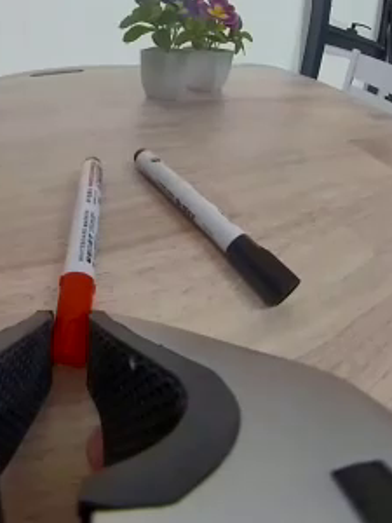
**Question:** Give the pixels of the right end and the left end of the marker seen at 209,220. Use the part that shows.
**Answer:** 286,296 and 135,153

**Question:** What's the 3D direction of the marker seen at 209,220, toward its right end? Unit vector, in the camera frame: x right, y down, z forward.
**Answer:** [0.61, 0.71, -0.36]

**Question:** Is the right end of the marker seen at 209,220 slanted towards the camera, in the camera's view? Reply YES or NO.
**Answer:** YES

